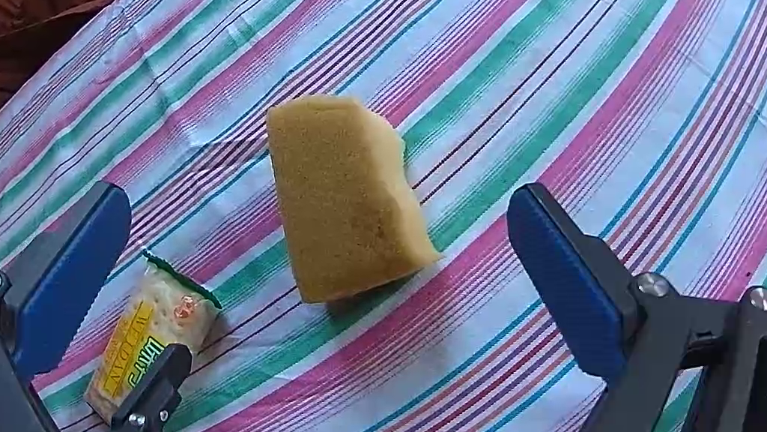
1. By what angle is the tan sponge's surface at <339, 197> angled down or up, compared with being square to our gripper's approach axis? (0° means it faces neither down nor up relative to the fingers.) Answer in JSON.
{"direction": "up", "degrees": 39}
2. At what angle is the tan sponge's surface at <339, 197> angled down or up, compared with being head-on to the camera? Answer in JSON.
{"direction": "up", "degrees": 5}
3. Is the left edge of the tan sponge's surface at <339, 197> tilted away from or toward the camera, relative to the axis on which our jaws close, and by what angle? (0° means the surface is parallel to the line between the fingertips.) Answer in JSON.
{"direction": "away", "degrees": 20}
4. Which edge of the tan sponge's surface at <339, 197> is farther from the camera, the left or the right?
left
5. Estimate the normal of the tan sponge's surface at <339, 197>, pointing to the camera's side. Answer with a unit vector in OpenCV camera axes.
[-0.20, -0.04, -0.98]
